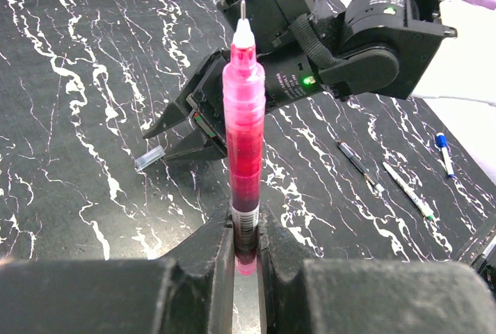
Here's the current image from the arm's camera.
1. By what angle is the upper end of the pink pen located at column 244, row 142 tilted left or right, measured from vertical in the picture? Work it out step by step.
Ends: upper column 240, row 0; lower column 247, row 275
Result: 1 degree left
